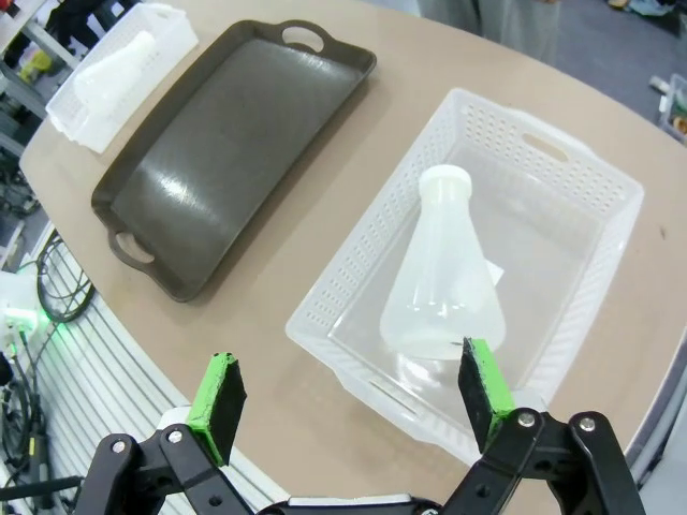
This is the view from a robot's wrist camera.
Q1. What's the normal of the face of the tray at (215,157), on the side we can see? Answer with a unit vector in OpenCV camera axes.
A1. x=-0.24, y=-0.29, z=-0.93

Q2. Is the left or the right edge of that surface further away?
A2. left

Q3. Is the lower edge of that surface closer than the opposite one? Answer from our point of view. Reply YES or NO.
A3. YES

